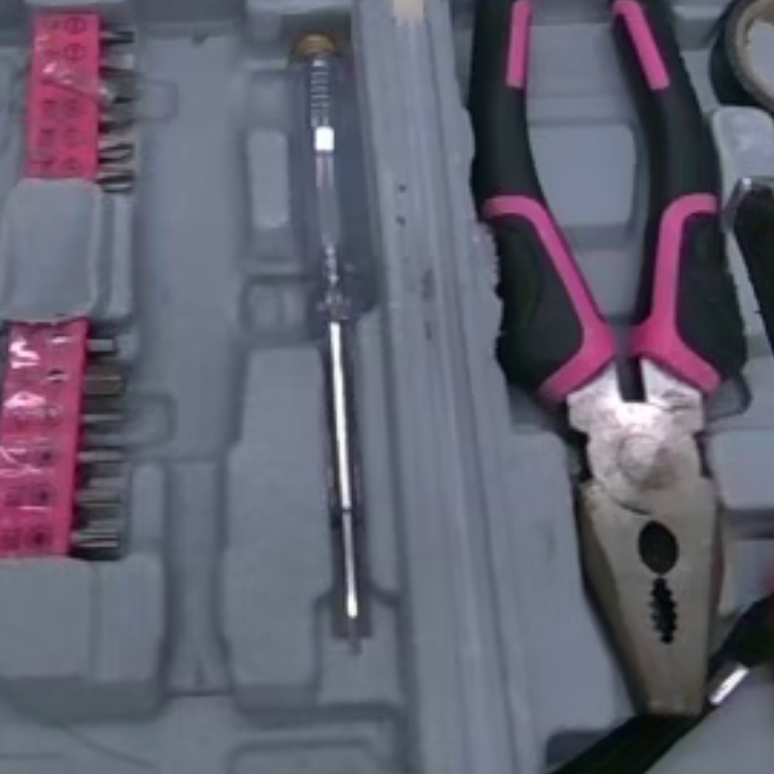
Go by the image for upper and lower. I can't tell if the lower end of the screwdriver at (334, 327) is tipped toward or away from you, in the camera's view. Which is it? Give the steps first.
Ends: lower (356, 646); upper (314, 35)
Axis, upper to lower (right, down, forward): (0.08, 0.95, -0.29)
Result: Toward.
